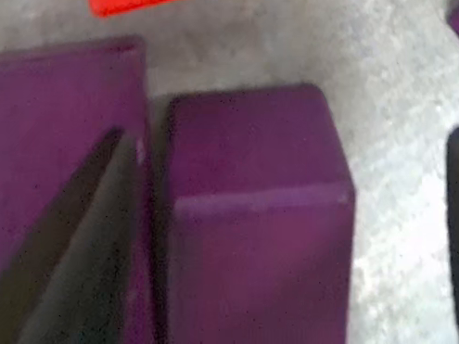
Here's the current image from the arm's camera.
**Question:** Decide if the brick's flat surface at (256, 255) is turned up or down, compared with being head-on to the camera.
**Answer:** Down

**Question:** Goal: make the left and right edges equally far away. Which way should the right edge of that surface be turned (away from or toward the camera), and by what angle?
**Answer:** Turn it 6° toward the camera

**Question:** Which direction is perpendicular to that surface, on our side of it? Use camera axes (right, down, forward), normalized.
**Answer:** [0.04, 0.51, -0.86]

